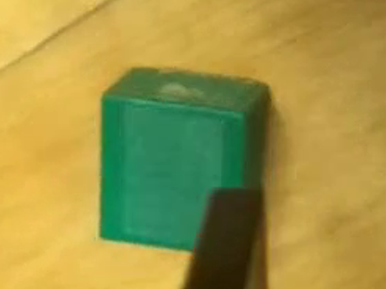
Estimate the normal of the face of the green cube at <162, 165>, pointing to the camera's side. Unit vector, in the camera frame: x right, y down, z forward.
x=-0.25, y=0.27, z=-0.93
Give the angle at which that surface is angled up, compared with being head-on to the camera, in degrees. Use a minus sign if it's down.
-17
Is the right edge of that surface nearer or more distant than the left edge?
Nearer.
